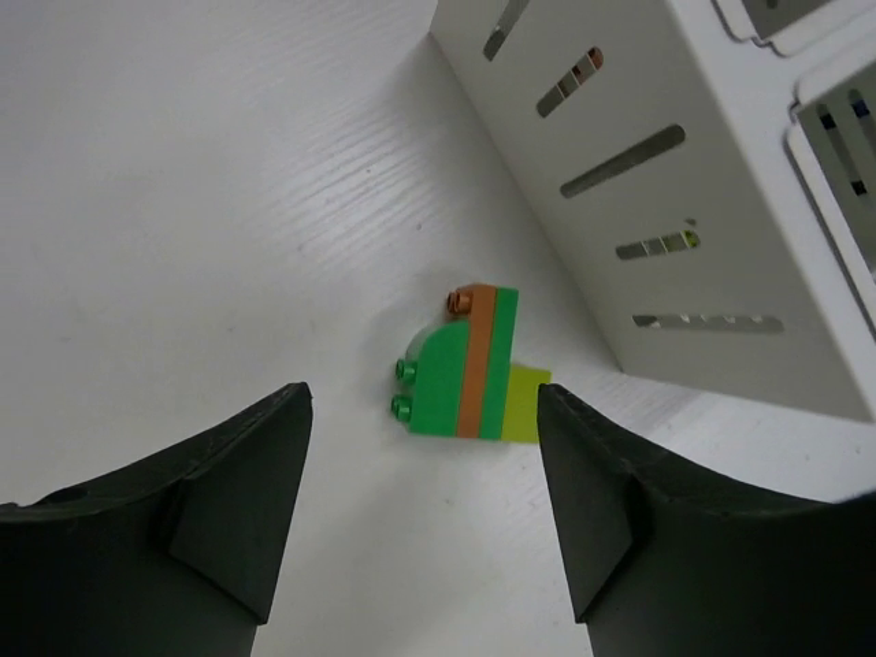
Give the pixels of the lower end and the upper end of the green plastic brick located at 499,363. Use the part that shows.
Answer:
489,439 and 509,288
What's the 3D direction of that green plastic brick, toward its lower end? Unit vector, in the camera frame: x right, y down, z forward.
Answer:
x=-0.13, y=0.99, z=-0.03
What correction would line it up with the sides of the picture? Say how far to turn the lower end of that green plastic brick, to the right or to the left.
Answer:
Turn it 7° to the right.
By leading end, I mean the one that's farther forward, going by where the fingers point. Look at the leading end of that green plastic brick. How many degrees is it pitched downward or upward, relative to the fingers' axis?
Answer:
38° upward.
